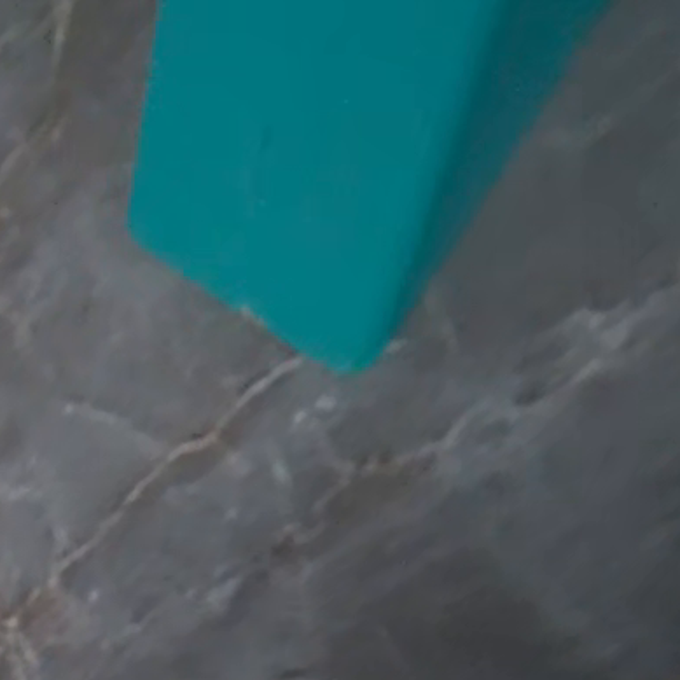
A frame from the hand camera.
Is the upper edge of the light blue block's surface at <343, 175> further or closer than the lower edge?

closer

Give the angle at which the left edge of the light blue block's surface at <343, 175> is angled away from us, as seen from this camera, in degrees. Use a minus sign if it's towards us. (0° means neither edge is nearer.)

34

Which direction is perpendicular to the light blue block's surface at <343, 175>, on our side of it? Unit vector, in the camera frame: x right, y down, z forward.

[-0.54, 0.34, -0.77]

